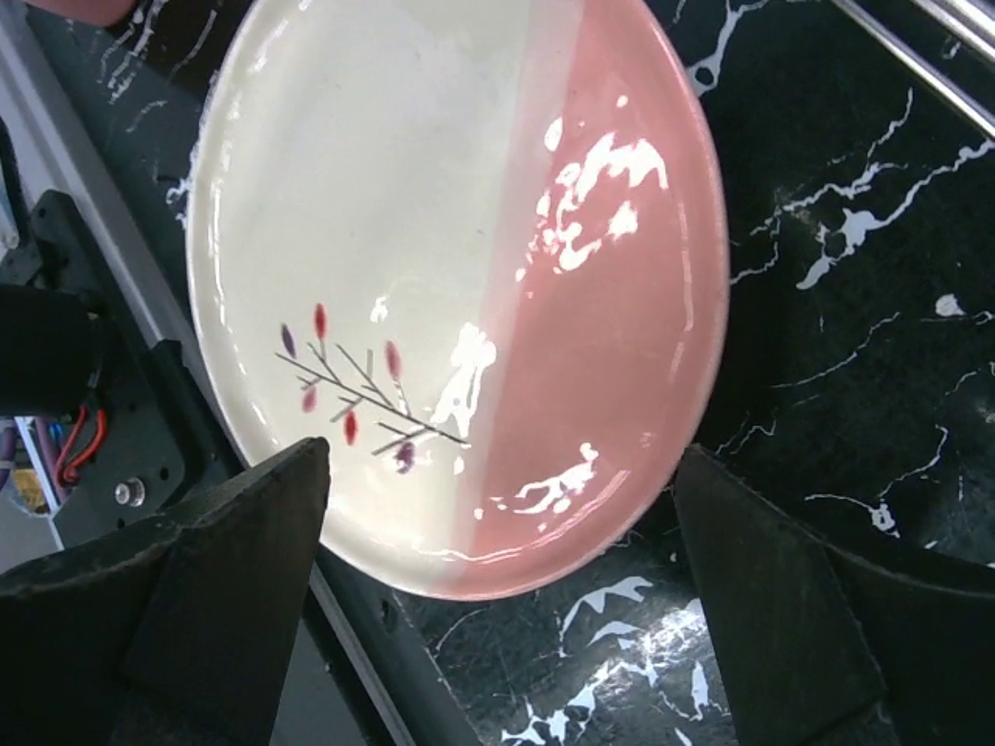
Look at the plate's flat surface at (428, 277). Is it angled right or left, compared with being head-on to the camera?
Left.

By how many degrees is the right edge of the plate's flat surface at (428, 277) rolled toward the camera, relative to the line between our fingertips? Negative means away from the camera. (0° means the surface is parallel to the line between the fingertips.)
30

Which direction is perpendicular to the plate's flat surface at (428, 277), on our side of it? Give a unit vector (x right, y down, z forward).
[-0.51, 0.13, -0.85]

